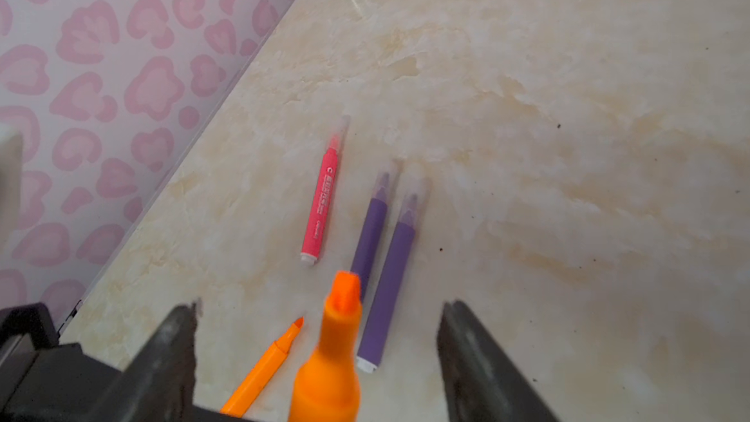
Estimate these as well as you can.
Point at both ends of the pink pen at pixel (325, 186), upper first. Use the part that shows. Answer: (343, 115) and (307, 263)
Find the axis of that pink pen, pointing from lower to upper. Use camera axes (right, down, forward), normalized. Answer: (0.17, -0.88, 0.43)
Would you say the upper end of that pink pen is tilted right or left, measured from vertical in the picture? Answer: right
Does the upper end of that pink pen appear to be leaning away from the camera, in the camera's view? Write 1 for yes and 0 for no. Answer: 1
